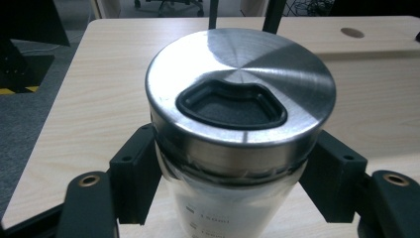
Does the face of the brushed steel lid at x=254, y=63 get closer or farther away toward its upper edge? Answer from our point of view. Farther away.
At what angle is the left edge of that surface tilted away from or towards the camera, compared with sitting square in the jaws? Towards by 1 degree.
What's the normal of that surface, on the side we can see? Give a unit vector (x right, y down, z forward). (0.02, -0.63, -0.78)
